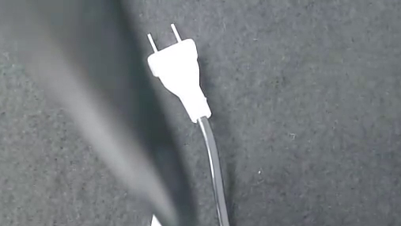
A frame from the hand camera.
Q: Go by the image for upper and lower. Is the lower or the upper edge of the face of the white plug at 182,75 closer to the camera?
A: the lower edge
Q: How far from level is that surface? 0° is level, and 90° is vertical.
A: 1 deg
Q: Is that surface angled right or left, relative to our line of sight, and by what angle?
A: left by 5 deg
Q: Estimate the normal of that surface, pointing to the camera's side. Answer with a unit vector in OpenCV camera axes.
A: (-0.03, -0.21, -0.98)
